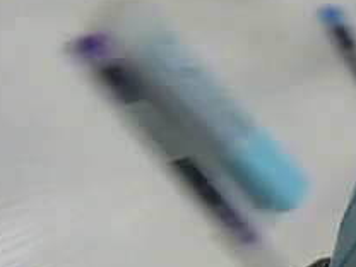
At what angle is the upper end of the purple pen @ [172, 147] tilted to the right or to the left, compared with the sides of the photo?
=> Left by 38°.
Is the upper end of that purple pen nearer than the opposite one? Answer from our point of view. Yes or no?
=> Yes.
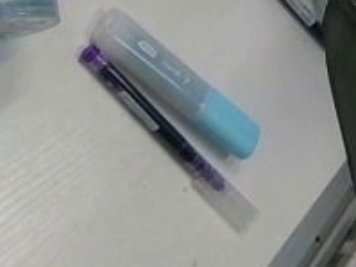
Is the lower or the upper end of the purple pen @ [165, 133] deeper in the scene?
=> Lower.
